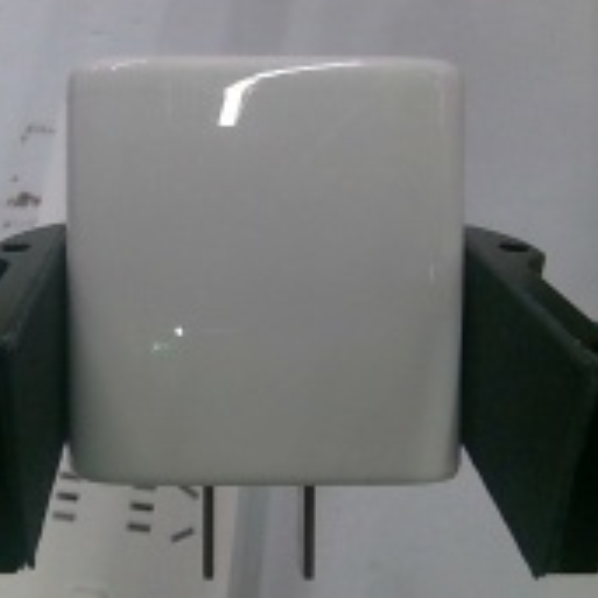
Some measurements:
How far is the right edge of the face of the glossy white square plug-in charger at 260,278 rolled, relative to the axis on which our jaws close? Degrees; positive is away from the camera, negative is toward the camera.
-1

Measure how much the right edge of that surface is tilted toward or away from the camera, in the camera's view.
away by 4 deg

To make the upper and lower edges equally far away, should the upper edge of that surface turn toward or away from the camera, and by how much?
turn it away from the camera by 2 deg

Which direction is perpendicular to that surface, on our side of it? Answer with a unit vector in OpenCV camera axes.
[0.12, 0.06, -0.99]

